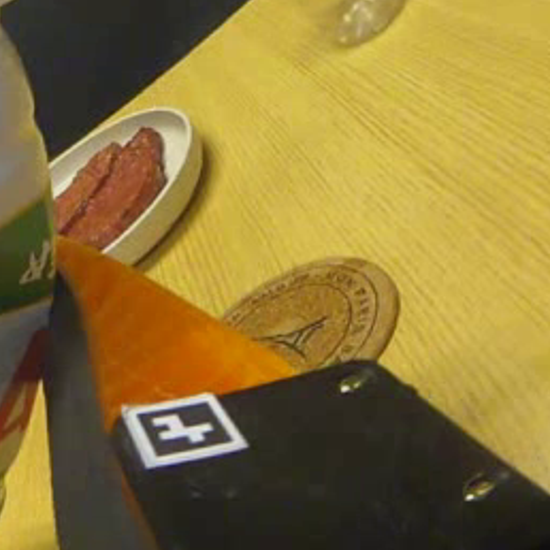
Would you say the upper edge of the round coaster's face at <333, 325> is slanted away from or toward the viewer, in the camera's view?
Away.
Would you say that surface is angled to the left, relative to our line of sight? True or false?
True.
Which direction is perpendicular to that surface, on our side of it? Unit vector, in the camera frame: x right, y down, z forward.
[-0.55, -0.58, -0.60]
